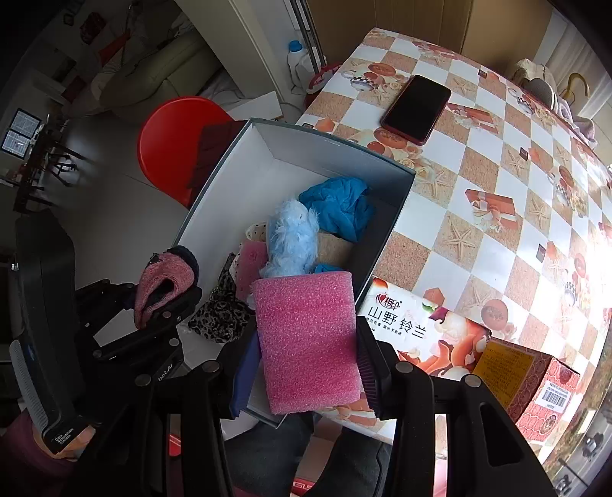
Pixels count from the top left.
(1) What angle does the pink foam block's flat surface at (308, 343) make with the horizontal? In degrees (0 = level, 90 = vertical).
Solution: 13°
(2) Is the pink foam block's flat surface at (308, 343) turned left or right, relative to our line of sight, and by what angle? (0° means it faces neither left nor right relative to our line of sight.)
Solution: 2° right
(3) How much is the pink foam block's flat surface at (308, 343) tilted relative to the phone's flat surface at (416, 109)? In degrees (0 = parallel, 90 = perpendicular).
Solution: 14°
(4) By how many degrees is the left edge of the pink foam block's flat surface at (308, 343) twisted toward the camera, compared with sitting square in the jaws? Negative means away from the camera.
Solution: 1
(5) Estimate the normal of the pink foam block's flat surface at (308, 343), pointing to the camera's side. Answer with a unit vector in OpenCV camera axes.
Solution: (0.02, -0.16, -0.99)
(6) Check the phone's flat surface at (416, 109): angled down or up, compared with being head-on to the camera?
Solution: up
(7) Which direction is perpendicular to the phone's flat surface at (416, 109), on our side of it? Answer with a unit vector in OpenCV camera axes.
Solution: (-0.22, -0.16, -0.96)
